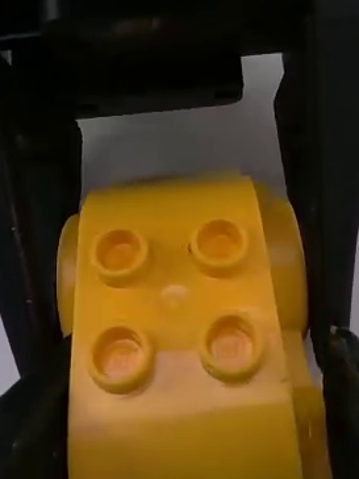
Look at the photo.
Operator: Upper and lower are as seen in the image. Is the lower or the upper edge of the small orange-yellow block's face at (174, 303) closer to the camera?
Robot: the lower edge
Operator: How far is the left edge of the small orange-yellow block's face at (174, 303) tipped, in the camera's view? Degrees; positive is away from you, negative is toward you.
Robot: 5
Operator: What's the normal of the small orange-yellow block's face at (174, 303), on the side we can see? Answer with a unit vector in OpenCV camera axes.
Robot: x=-0.07, y=-0.49, z=-0.87
